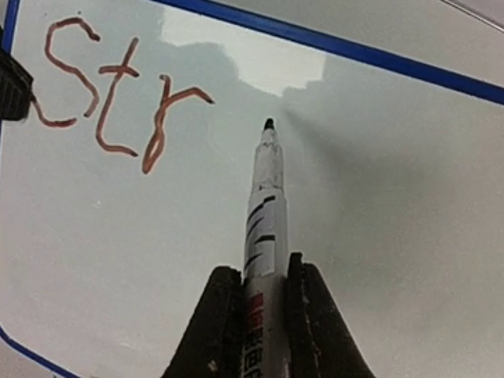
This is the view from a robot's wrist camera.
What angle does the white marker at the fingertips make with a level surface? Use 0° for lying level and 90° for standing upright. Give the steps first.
Ends: lower (x=263, y=377); upper (x=269, y=120)
Axis, upper to lower (right, down, forward): [-0.04, 0.60, -0.80]
Up: [0.10, -0.50, -0.86]
Result: 22 degrees
